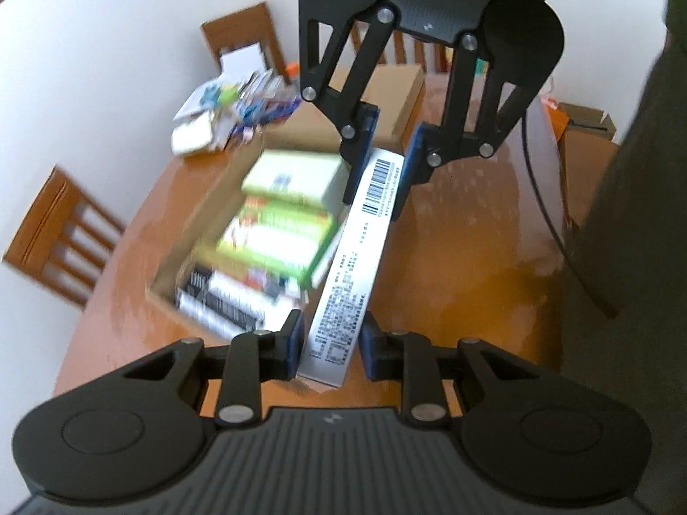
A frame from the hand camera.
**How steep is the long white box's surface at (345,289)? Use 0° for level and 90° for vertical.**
24 degrees.

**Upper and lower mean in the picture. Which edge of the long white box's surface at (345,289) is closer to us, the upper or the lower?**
Lower.

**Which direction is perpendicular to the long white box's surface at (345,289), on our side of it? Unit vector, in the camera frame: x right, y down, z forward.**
(0.11, -0.37, -0.92)

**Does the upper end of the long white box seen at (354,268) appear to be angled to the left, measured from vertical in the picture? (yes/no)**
No.

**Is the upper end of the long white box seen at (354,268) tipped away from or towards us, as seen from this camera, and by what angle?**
23 degrees away.

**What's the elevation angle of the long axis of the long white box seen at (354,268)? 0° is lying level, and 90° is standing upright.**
4 degrees.

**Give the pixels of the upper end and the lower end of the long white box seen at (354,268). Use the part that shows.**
(386,150) and (320,384)

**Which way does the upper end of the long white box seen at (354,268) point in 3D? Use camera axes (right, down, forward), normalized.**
(0.27, -0.89, 0.36)

